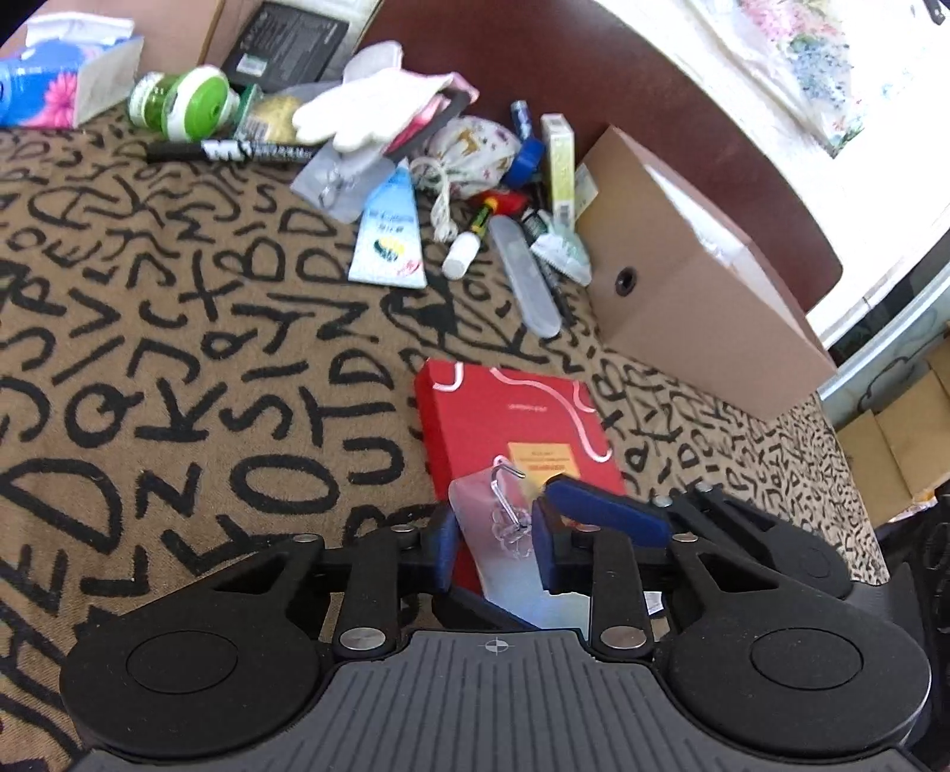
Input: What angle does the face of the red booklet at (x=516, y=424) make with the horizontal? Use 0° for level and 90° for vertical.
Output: 1°
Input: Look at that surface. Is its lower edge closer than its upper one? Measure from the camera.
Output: yes
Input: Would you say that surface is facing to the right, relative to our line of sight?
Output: yes
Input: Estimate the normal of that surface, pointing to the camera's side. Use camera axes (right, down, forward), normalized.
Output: (0.47, -0.57, -0.68)
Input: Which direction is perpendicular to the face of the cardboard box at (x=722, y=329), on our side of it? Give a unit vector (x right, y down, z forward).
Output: (0.01, 0.80, -0.60)
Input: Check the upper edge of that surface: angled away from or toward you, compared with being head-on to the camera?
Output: toward me
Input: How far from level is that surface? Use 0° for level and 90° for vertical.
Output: 86°
